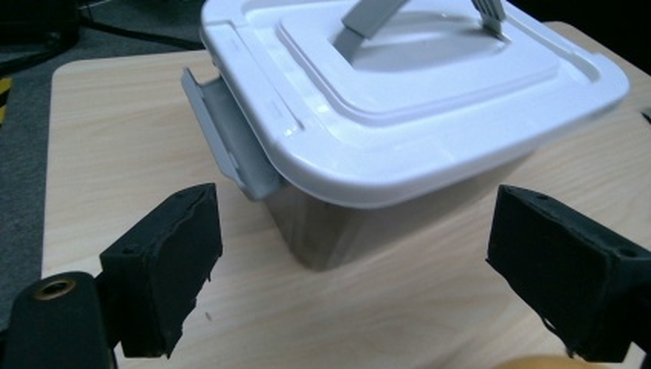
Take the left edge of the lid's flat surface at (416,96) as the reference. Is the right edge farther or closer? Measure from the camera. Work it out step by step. Normal (right, down, forward): (0.14, -0.57, -0.81)
Result: farther
